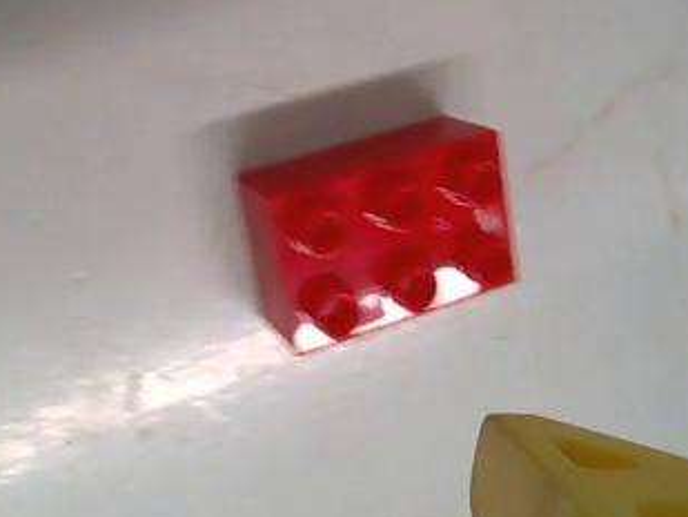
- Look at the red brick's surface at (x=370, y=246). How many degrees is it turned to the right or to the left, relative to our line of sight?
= 27 deg to the right
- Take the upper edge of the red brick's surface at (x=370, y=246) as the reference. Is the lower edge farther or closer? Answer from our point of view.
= Farther
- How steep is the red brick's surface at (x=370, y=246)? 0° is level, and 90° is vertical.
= 4 deg
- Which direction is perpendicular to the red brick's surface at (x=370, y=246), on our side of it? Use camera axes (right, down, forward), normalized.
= x=0.41, y=0.22, z=-0.88
